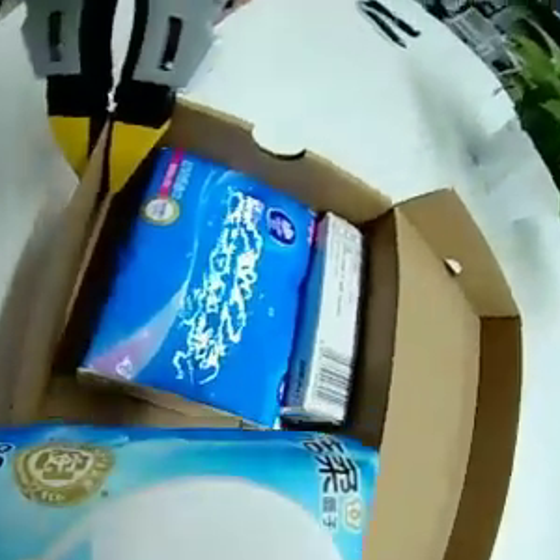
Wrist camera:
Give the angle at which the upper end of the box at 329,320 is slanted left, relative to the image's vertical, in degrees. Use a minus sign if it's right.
-8

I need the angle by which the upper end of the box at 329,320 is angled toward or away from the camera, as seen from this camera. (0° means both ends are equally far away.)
away by 25 degrees

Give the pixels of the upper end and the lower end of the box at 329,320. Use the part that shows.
339,215 and 309,424

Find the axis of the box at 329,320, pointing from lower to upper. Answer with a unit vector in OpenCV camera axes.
(0.17, -0.87, 0.46)

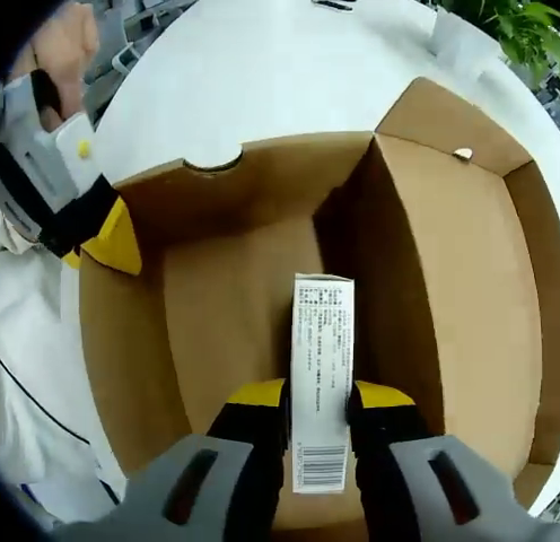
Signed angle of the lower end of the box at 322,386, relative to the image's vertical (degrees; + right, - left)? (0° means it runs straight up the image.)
-2

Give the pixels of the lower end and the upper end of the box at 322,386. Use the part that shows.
317,494 and 324,275

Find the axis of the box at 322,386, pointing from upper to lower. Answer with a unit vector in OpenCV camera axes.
(-0.04, 0.98, -0.17)

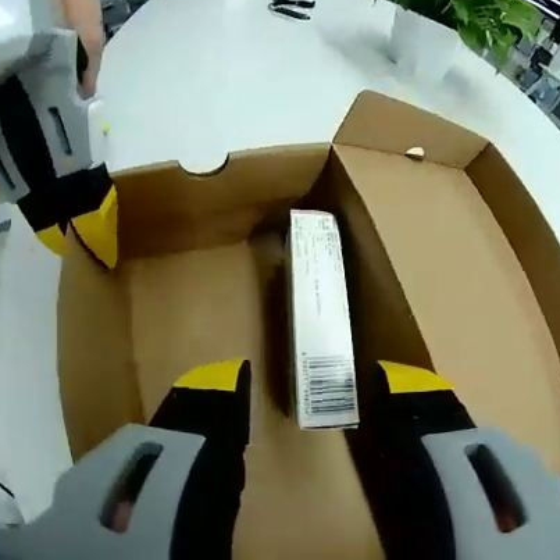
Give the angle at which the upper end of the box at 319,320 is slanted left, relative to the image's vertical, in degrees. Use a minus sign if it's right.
5

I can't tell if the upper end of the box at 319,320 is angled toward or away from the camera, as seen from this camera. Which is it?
away

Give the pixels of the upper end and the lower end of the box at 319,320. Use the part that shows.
309,208 and 328,429

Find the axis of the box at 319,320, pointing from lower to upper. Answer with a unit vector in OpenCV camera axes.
(-0.02, -0.91, 0.41)

